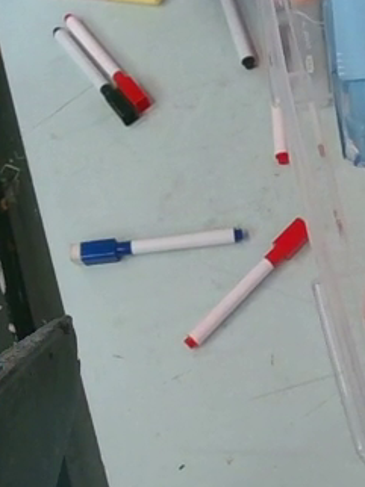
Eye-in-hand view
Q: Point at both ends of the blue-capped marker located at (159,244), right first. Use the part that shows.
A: (246,234) and (71,255)
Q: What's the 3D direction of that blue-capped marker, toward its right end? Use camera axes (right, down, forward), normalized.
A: x=0.99, y=-0.12, z=-0.12
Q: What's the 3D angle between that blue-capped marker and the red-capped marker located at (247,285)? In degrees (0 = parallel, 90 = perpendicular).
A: 40°
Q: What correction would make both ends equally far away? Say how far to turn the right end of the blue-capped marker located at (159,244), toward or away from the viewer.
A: turn it away from the viewer by 9°
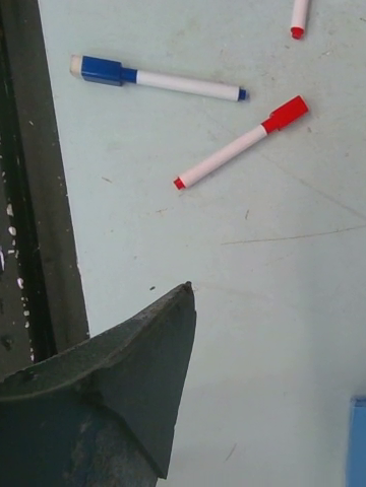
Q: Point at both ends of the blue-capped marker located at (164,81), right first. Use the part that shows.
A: (247,95) and (70,66)
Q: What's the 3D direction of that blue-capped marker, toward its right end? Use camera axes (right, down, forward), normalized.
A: x=1.00, y=0.09, z=0.00
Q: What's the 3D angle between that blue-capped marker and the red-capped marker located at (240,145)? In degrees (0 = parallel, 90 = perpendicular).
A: 40°
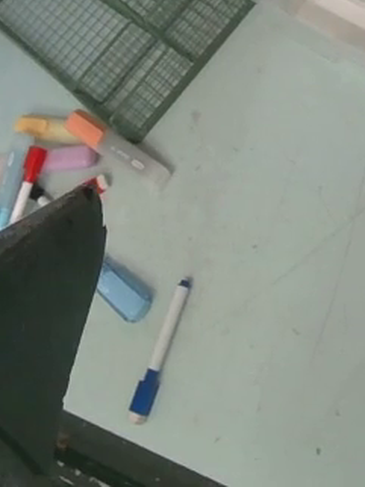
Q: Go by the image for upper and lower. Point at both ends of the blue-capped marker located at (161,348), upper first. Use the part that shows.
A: (186,277) and (135,423)
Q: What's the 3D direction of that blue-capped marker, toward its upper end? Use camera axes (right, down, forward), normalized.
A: x=0.32, y=-0.94, z=0.14
